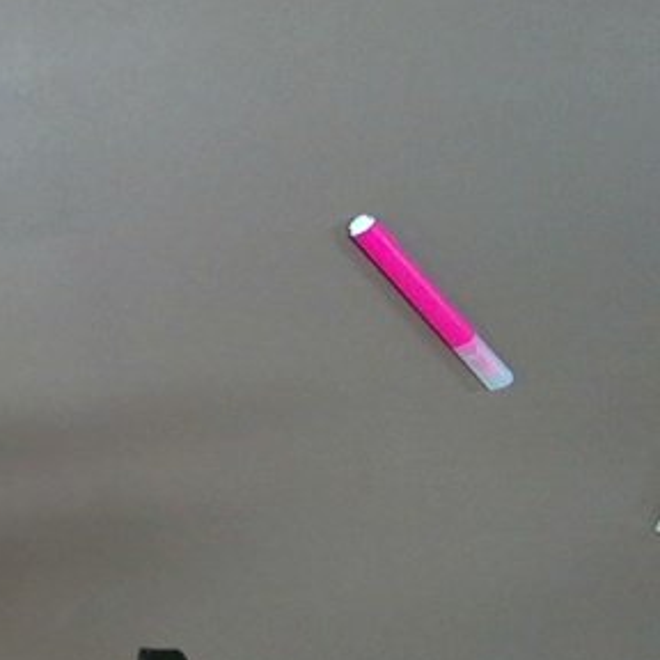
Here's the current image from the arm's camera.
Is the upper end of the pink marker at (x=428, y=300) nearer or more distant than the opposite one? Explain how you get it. Ends: upper (x=354, y=219); lower (x=506, y=386)
Axis, lower to upper (right, down, forward): (-0.61, -0.71, -0.36)
Result: nearer
